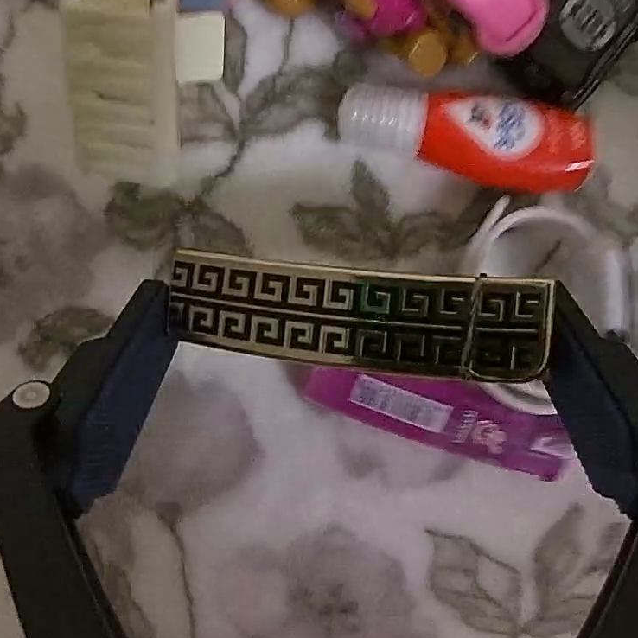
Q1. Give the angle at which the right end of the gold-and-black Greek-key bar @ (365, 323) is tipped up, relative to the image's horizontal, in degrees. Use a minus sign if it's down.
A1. -7

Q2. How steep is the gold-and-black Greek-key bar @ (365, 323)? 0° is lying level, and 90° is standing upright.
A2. 11 degrees

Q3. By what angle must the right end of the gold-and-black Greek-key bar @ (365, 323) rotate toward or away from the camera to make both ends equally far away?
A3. turn it 9 degrees away from the camera

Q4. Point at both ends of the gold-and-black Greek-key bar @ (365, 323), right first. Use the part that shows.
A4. (566, 338) and (166, 291)

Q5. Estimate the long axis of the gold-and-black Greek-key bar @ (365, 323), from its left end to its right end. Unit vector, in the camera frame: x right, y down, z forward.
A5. (0.97, 0.13, -0.21)

